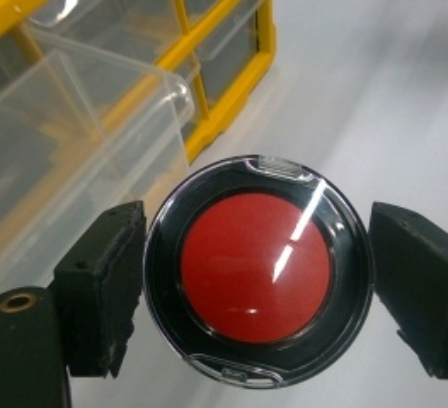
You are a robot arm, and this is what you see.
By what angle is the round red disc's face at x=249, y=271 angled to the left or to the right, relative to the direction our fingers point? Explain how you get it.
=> Normal (right, down, forward): [0.00, -0.26, -0.96]
Fingers: [0.00, -0.30, 0.95]
Result: 0°
